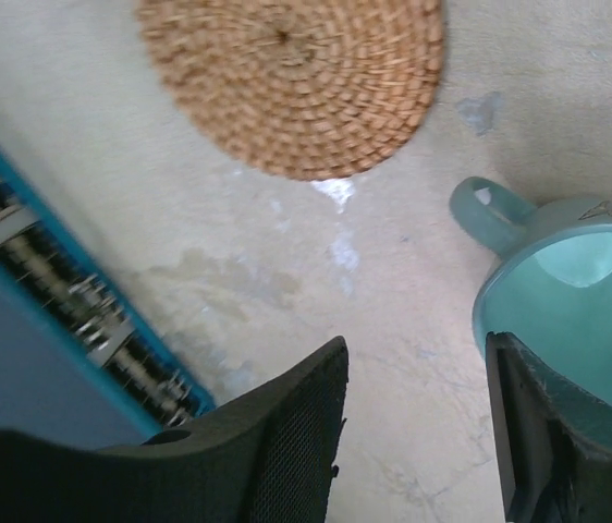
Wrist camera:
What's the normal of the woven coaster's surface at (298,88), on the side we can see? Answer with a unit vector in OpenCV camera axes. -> [-0.27, 0.58, -0.77]
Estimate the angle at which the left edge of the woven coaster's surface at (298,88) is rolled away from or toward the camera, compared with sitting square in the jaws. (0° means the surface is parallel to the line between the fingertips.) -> 2 deg away.
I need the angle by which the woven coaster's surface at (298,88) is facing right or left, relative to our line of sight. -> 18 deg left.
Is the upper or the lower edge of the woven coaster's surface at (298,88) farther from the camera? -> Lower.
